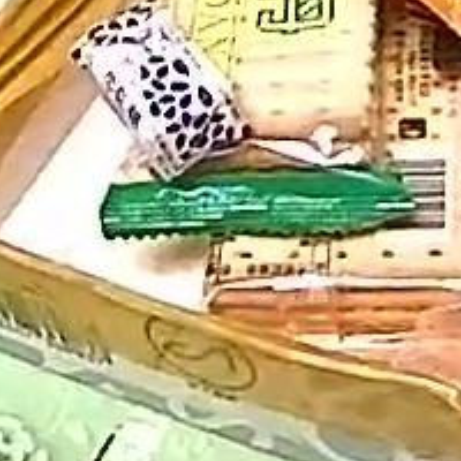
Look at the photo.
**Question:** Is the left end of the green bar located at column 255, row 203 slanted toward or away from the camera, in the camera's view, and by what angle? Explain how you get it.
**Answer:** Ends: left column 99, row 208; right column 410, row 196
Axis, right to left (right, down, forward): (-0.99, 0.03, 0.14)
Result: away from the camera by 7 degrees

